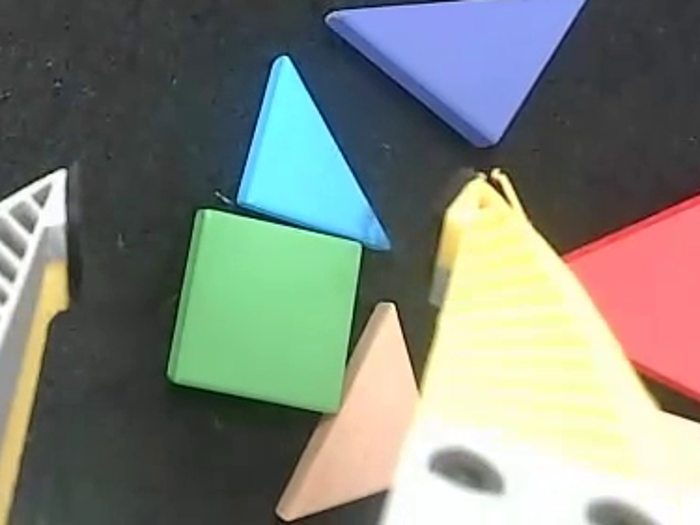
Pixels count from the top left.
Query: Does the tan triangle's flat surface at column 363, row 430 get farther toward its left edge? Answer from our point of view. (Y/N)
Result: N
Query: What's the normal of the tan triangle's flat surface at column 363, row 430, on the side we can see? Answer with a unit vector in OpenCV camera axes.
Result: [0.39, -0.02, -0.92]
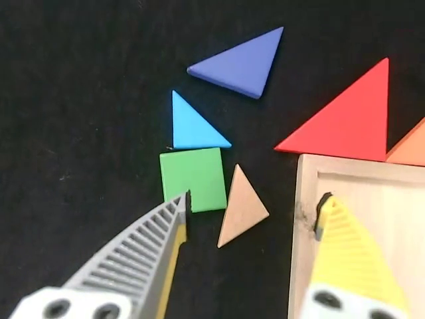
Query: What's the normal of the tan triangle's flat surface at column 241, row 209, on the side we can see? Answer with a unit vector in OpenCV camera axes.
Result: [0.07, -0.12, -0.99]
